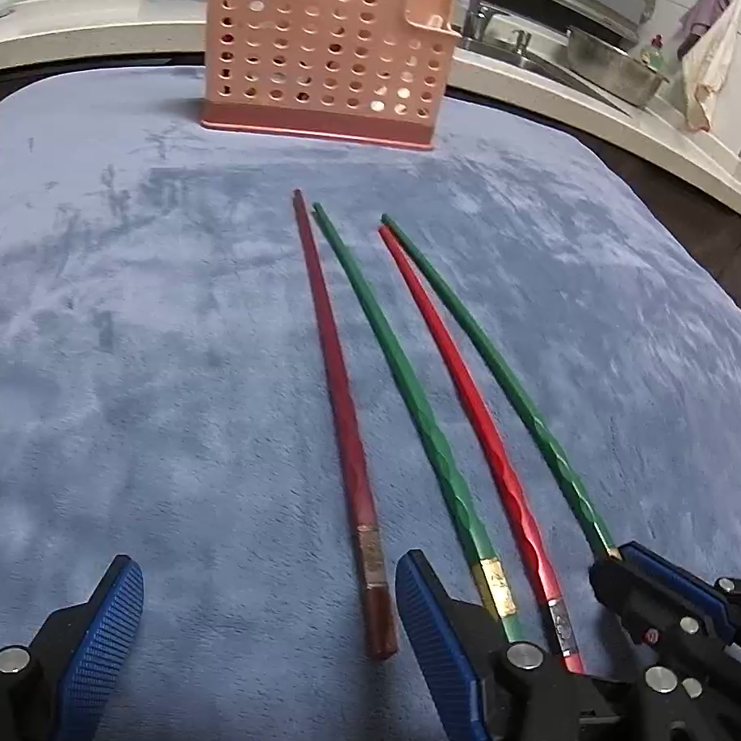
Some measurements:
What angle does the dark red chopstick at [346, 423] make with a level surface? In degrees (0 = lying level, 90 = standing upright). 1°
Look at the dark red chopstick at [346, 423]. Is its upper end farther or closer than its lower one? farther
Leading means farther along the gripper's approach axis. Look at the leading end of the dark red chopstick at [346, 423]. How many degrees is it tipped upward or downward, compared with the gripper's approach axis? 40° upward
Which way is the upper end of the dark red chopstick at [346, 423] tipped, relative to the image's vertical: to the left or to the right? to the left
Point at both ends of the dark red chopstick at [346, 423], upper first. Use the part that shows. [295, 190] and [384, 659]
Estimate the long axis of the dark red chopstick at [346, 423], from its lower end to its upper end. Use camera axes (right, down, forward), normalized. (-0.19, -0.75, 0.64)
